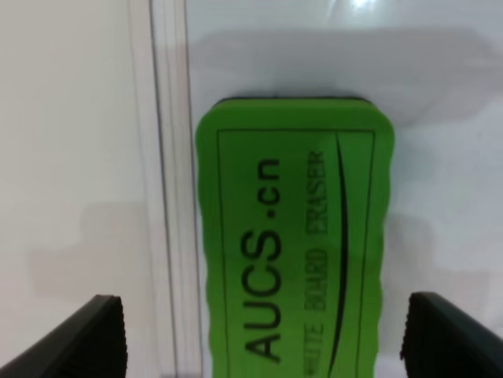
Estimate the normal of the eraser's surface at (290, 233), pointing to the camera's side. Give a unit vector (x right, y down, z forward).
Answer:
[-0.10, 0.33, -0.94]
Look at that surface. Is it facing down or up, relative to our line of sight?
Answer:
Down.
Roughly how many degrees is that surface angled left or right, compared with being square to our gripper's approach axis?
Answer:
6 degrees left.
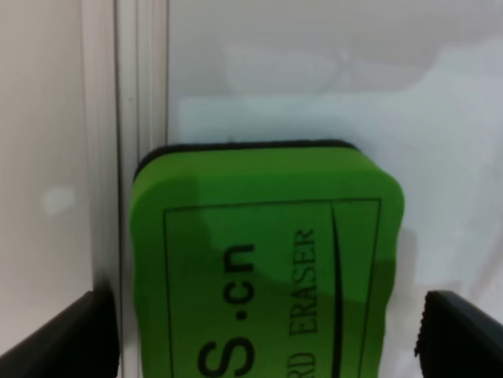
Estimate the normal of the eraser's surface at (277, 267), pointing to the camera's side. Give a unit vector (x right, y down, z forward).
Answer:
[0.15, 0.38, -0.91]
